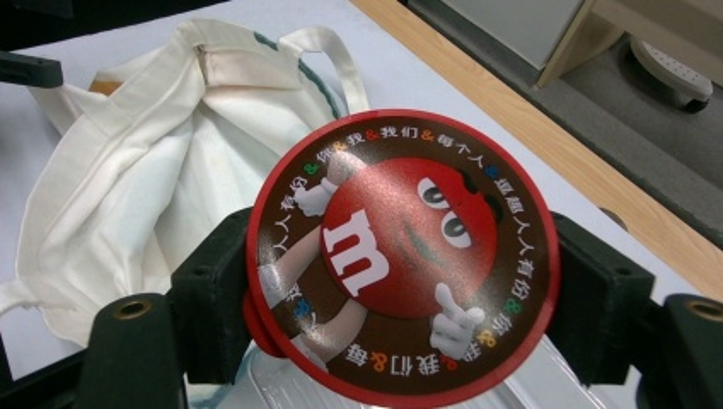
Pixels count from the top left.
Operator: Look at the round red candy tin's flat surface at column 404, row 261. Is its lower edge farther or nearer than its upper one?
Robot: Nearer.
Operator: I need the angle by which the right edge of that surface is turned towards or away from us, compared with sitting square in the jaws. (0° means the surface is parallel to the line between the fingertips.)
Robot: 0 deg.
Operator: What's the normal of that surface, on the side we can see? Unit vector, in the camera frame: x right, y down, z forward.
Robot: x=0.01, y=-0.35, z=-0.94
